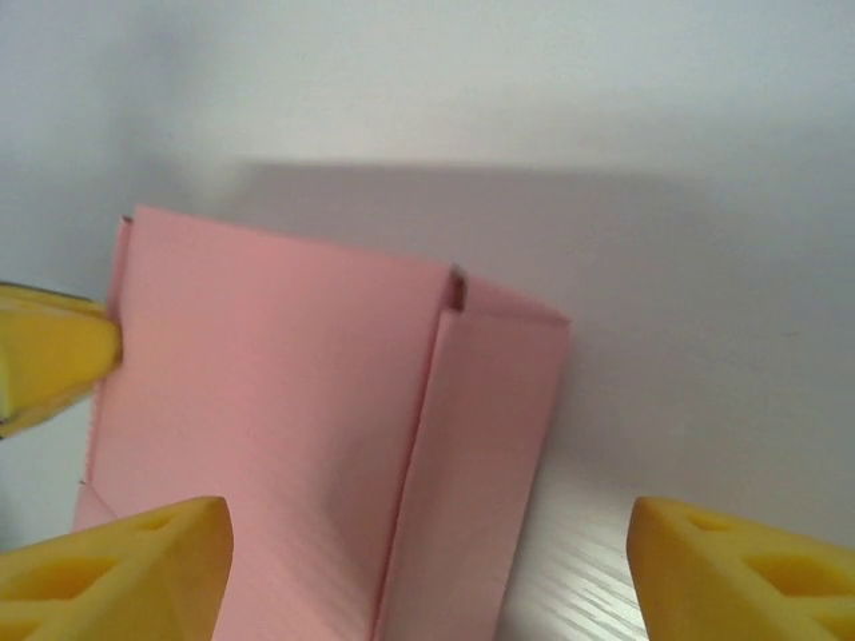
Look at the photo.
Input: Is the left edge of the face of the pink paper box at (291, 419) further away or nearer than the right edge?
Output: further away
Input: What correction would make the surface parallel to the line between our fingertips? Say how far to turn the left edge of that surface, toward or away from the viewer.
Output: turn it 40 degrees toward the viewer
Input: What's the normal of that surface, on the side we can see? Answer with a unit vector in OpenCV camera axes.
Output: x=-0.65, y=-0.06, z=-0.76
